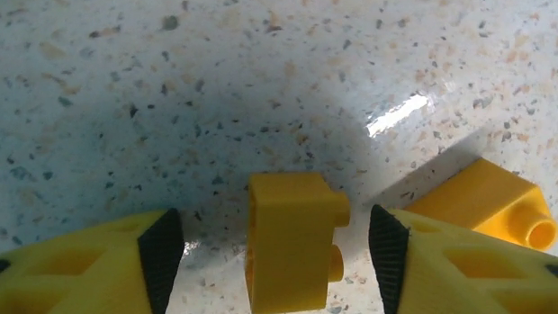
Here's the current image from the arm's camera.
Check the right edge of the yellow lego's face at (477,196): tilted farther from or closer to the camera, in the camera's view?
closer
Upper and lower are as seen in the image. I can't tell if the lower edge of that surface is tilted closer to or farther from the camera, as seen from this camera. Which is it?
closer
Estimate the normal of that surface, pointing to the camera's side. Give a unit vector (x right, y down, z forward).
x=-0.50, y=-0.74, z=-0.45
